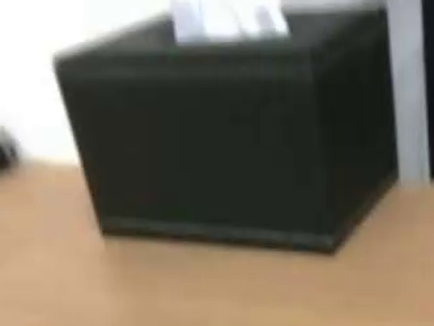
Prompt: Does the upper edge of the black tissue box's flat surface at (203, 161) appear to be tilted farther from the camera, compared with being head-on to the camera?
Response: no

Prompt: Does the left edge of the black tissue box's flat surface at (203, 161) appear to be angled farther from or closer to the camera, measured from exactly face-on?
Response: farther from the camera

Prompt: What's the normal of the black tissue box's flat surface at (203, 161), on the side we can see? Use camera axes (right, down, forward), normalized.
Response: x=-0.54, y=0.33, z=-0.78

